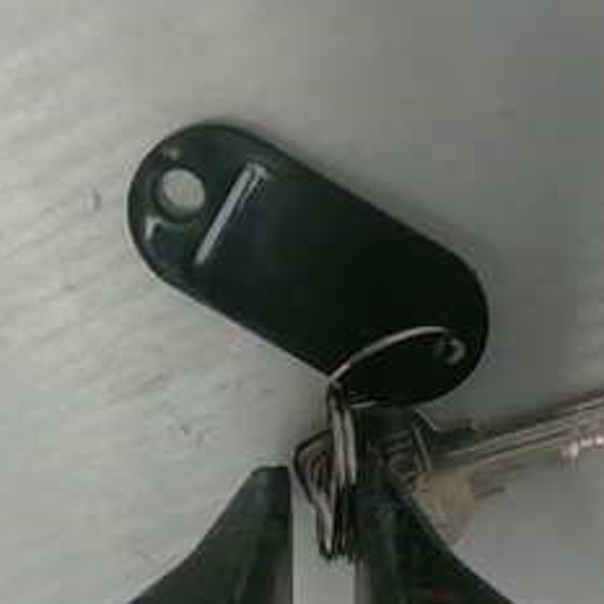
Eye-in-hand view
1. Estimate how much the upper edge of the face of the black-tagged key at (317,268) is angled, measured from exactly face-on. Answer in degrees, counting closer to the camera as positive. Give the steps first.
Normal (right, down, forward): x=-0.08, y=0.31, z=-0.95
Result: 17
